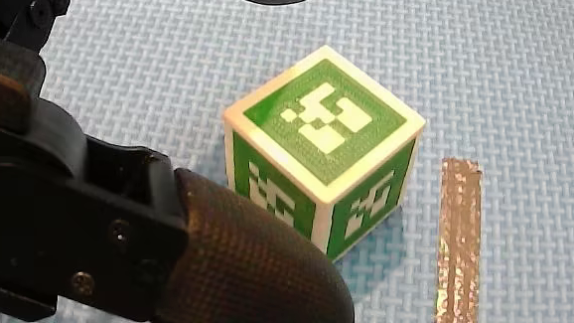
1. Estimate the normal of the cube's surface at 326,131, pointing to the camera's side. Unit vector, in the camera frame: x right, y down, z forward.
(0.03, -0.60, -0.80)
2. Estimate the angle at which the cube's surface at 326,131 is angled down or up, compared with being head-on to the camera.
39 deg up
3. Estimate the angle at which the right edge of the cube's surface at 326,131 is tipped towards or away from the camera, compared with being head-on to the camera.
5 deg away
